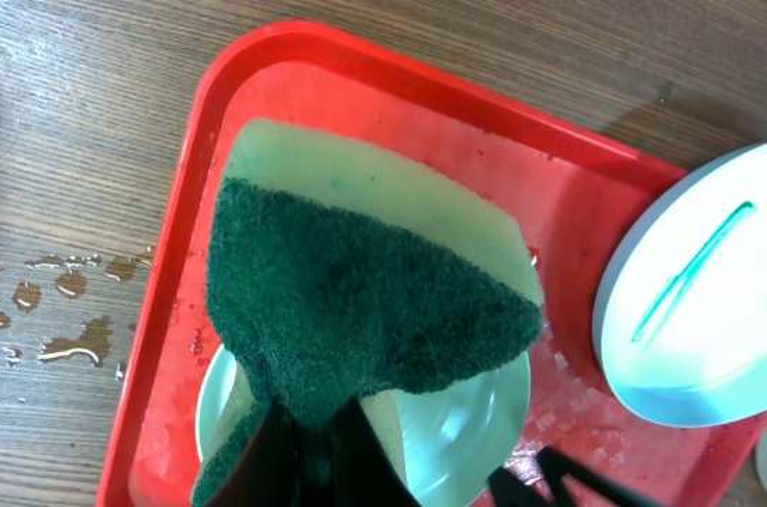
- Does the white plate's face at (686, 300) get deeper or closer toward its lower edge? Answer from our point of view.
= Deeper
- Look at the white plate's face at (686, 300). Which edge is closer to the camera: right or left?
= The left edge
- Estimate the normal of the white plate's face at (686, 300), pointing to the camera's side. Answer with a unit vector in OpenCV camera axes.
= x=0.30, y=0.38, z=-0.88
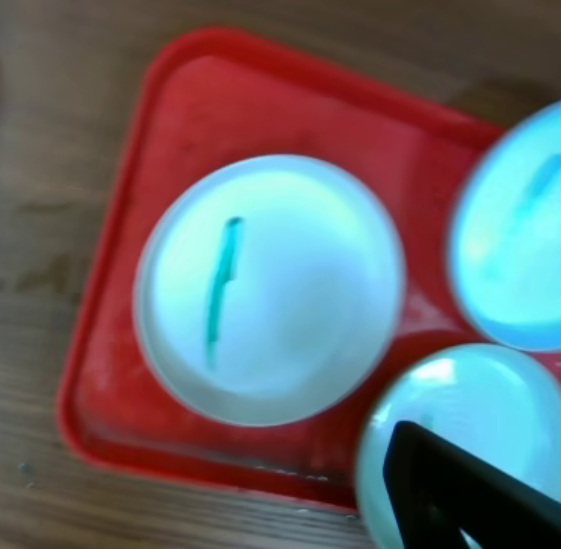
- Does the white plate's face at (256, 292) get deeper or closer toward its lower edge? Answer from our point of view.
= Deeper
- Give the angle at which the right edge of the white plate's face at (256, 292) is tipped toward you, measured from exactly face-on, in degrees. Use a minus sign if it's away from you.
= -21
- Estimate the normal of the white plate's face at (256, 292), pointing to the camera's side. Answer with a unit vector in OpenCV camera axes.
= x=0.39, y=0.20, z=-0.90
